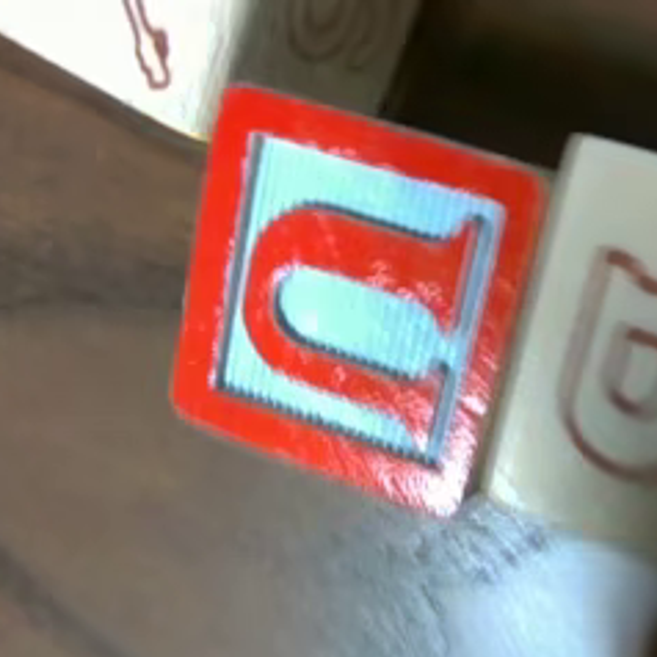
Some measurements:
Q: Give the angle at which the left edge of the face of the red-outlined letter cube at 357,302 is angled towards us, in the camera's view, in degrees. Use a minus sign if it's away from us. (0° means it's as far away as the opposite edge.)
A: -29
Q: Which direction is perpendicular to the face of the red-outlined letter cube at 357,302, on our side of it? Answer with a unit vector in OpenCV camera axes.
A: x=-0.51, y=0.07, z=-0.86
